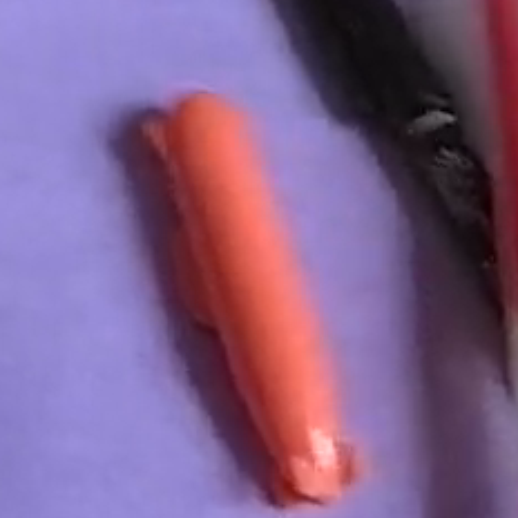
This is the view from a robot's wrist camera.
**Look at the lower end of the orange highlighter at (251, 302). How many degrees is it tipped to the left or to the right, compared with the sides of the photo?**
To the right by 19°.

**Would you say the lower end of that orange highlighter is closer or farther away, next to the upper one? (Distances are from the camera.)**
Closer.

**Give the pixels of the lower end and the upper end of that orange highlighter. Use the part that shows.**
(325, 506) and (180, 95)

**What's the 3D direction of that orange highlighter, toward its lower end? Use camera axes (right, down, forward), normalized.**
x=0.31, y=0.88, z=-0.36

